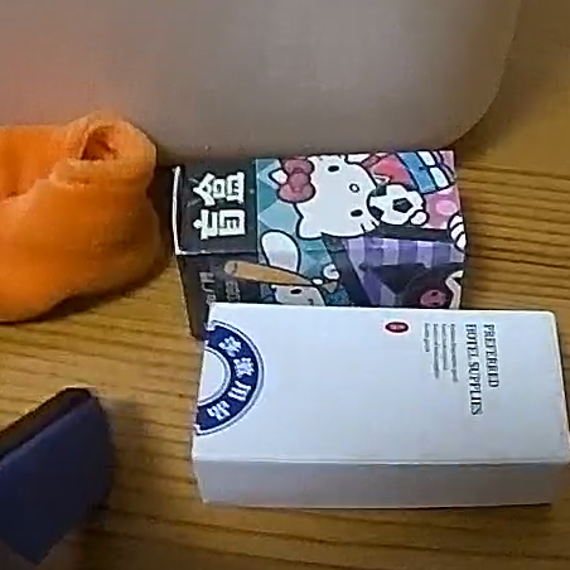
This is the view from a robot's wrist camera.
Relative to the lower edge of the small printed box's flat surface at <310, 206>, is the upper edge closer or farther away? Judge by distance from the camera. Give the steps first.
Normal (right, down, forward): (-0.02, -0.61, -0.79)
Result: Farther away
